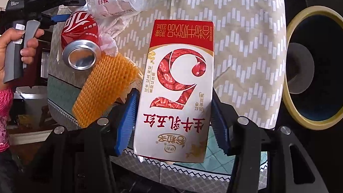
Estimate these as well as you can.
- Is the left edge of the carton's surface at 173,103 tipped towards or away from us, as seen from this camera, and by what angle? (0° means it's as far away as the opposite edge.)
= 4° away
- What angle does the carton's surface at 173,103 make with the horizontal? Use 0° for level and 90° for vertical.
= 22°
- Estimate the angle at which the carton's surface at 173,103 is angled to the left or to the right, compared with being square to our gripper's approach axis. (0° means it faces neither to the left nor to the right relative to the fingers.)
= 7° left
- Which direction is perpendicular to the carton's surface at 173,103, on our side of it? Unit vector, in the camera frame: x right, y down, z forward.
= [-0.09, -0.13, -0.99]
